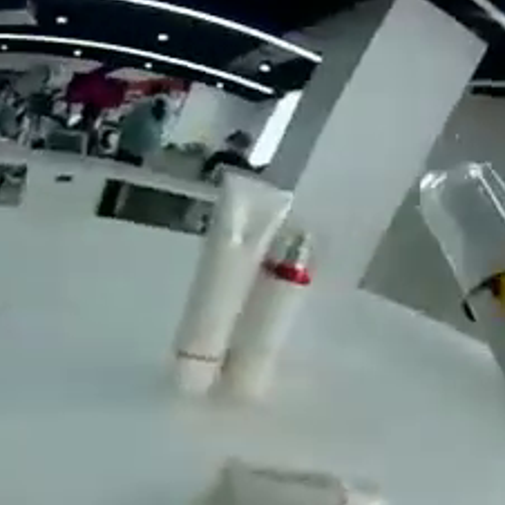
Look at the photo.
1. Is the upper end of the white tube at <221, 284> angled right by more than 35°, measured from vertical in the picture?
No
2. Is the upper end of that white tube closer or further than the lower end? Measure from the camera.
Closer
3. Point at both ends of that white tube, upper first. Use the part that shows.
<260, 179> and <187, 392>
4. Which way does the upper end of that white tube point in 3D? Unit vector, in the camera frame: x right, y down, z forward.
(0.32, -0.94, -0.14)
